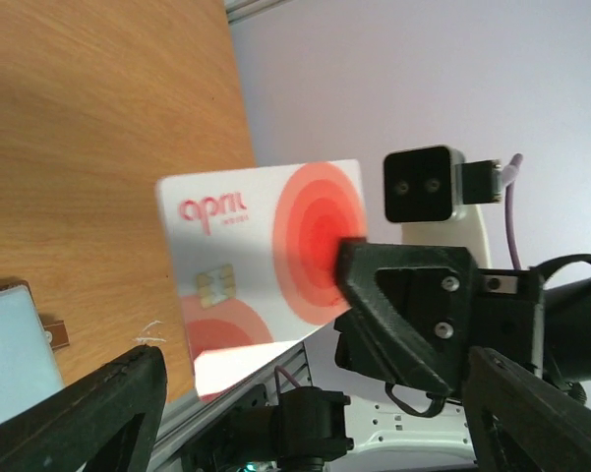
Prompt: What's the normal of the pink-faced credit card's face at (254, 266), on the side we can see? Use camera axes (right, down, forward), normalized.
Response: [0.75, -0.02, -0.66]

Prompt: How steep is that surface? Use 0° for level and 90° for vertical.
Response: 24°.

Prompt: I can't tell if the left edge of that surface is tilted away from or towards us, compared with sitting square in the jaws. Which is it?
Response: Towards us.

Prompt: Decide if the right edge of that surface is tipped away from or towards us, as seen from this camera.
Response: Away from us.

